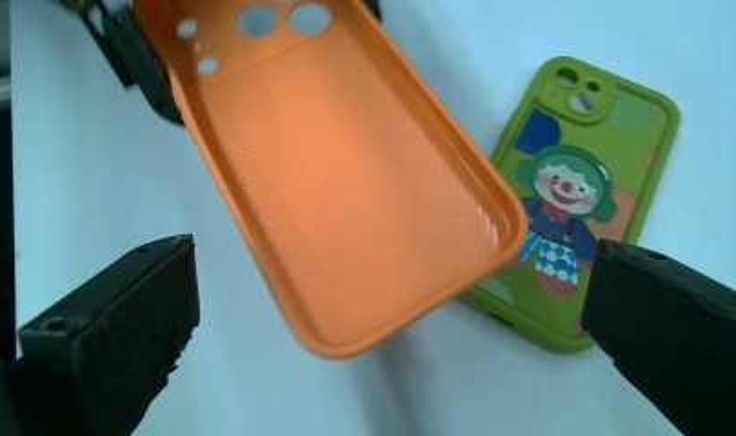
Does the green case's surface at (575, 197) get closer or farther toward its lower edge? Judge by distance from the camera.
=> Closer.
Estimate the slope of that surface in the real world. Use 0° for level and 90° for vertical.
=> 1°.
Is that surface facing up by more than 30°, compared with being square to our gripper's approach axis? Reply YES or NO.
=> YES
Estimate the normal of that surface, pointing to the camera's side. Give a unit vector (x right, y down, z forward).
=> x=0.05, y=-0.38, z=-0.92
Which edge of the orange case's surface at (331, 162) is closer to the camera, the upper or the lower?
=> The lower edge.
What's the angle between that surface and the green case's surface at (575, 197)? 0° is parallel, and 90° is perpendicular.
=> 2°.
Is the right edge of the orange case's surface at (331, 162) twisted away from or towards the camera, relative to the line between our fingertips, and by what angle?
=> 2° towards the camera.
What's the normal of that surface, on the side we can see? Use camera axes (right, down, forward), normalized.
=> x=0.02, y=-0.38, z=-0.92
